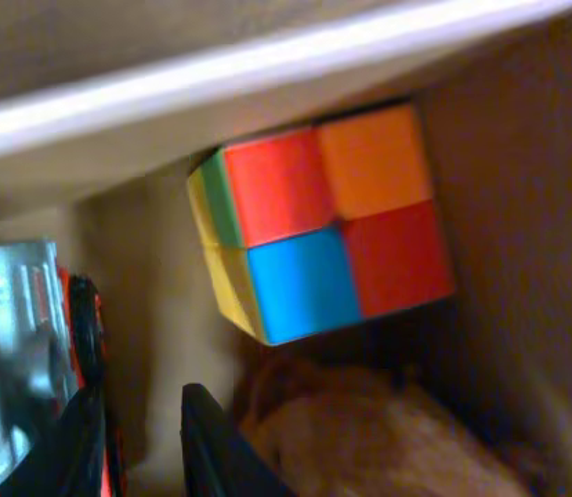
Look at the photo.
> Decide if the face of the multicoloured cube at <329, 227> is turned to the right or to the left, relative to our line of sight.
right
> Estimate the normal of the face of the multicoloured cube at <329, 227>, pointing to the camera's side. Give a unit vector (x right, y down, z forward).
[0.37, 0.00, -0.93]
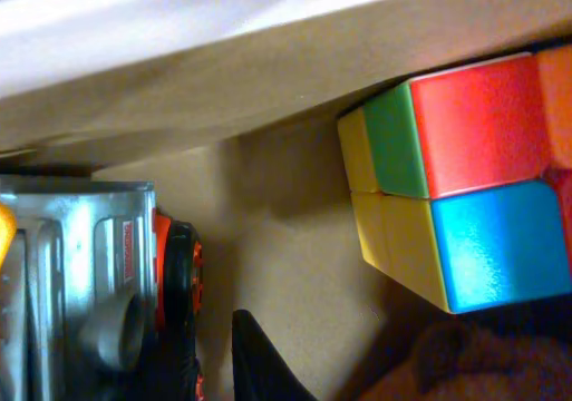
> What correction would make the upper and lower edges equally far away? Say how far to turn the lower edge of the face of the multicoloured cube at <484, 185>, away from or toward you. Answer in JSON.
{"turn": "toward", "degrees": 1}
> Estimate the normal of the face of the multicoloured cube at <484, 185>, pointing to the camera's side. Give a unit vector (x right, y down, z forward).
[0.14, 0.04, -0.99]
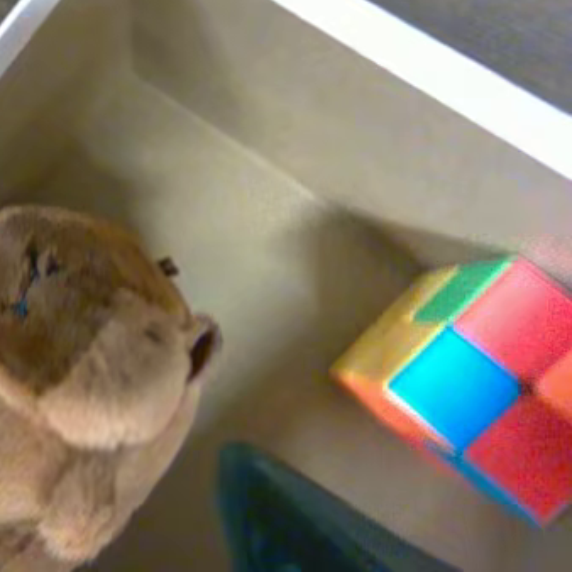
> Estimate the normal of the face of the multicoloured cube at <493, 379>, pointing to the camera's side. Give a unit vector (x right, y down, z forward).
[0.22, -0.08, -0.97]
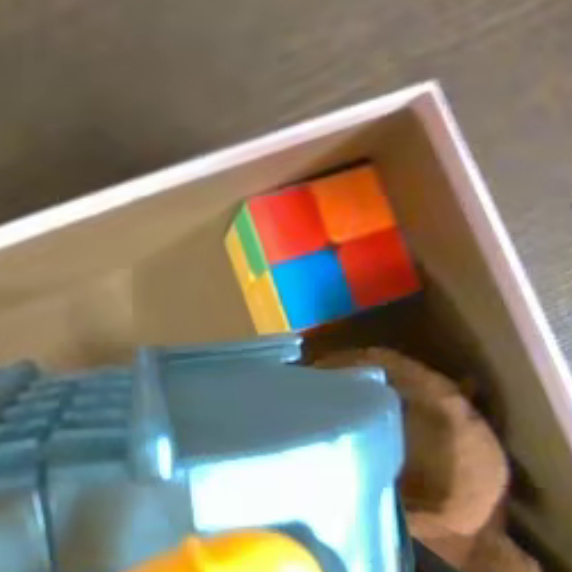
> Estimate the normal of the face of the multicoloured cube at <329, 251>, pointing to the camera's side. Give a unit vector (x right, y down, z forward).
[0.24, -0.20, -0.95]
